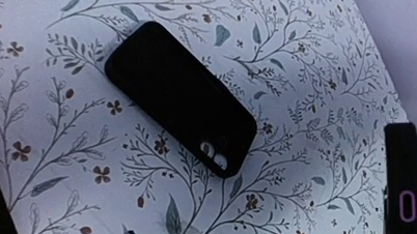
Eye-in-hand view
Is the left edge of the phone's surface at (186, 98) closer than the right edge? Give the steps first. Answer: Normal (right, down, forward): (0.54, -0.27, -0.80)
Result: yes
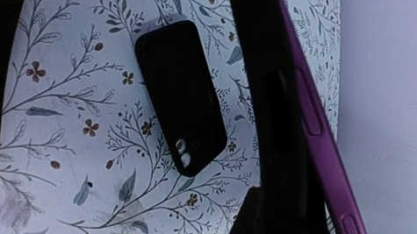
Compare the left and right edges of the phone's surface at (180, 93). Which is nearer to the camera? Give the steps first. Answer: Normal (right, down, forward): (0.72, 0.15, -0.68)
Result: the left edge
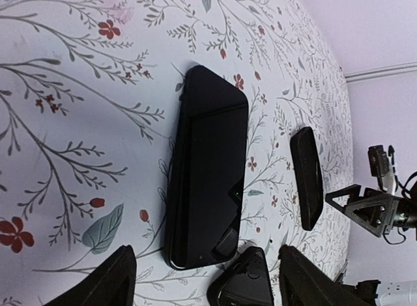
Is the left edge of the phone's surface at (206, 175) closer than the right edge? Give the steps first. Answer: Normal (right, down, forward): (0.70, -0.07, -0.71)
Result: yes
